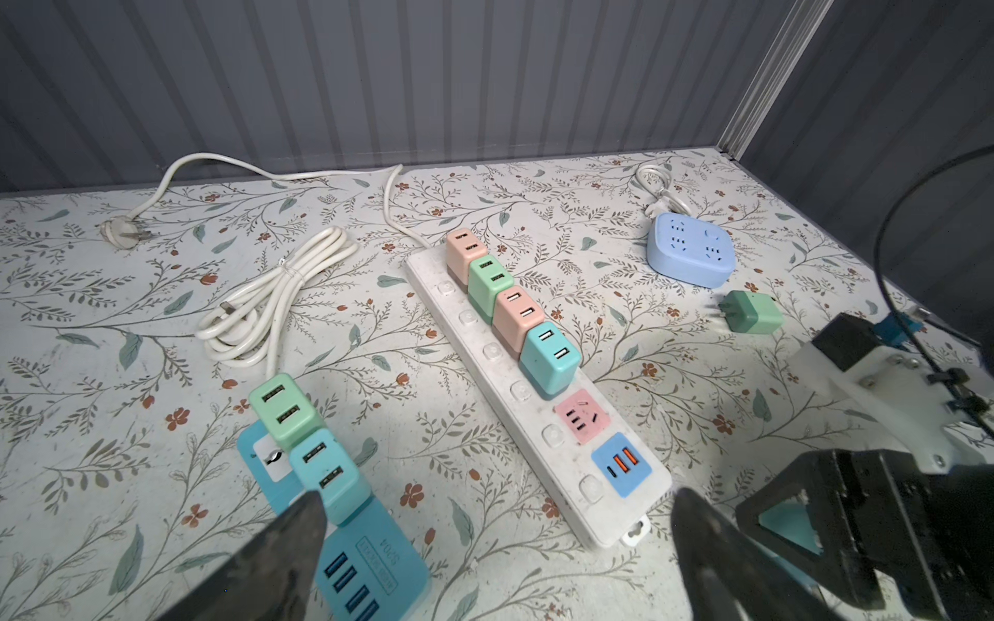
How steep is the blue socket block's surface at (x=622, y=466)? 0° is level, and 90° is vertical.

1°.

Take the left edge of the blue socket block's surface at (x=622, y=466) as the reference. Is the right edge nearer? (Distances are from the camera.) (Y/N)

N

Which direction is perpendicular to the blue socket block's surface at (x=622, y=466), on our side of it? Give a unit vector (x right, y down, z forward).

[0.08, -0.66, -0.75]

